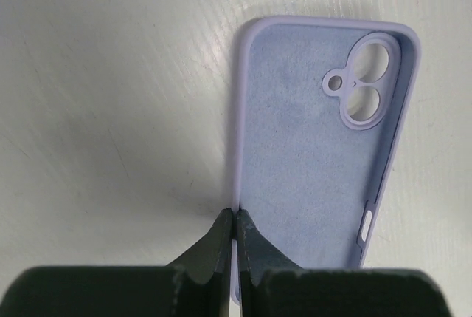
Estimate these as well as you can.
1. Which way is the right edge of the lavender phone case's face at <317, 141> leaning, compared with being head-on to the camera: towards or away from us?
Away
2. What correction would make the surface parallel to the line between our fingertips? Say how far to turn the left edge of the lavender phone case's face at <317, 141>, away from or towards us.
Turn it away from us by 12 degrees
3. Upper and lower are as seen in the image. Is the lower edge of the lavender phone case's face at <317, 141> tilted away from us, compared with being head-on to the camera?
Yes
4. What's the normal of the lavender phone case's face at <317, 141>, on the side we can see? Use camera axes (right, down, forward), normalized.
(0.20, 0.35, -0.91)
